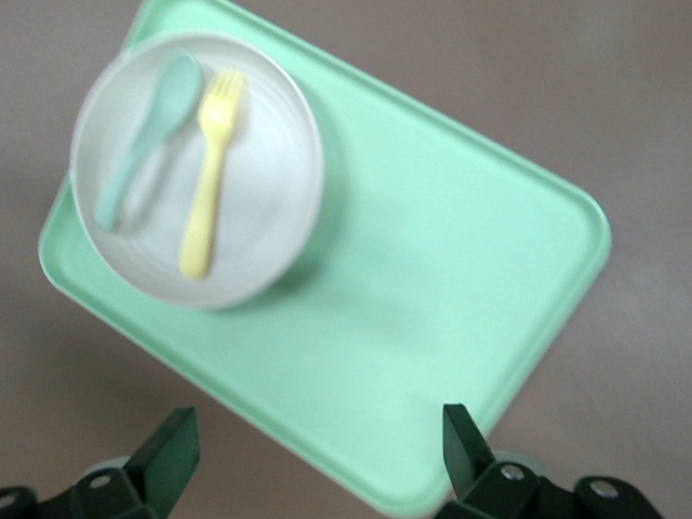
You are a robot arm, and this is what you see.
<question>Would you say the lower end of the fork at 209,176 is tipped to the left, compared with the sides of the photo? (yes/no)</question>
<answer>yes</answer>
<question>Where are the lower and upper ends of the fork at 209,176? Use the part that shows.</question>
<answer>193,278 and 227,68</answer>
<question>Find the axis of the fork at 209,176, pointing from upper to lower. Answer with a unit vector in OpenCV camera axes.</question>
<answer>[-0.20, 0.97, 0.14]</answer>
